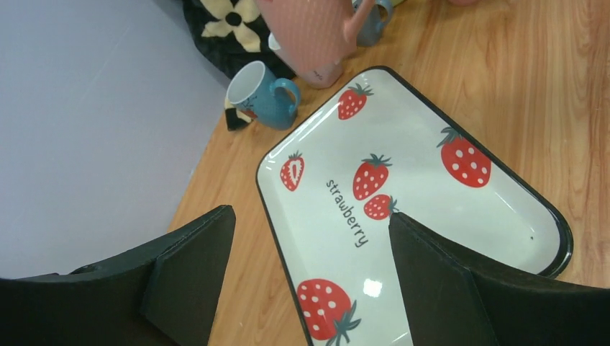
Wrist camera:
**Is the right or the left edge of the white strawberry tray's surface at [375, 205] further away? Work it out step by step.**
Normal (right, down, forward): x=-0.58, y=-0.44, z=-0.69
Result: Left

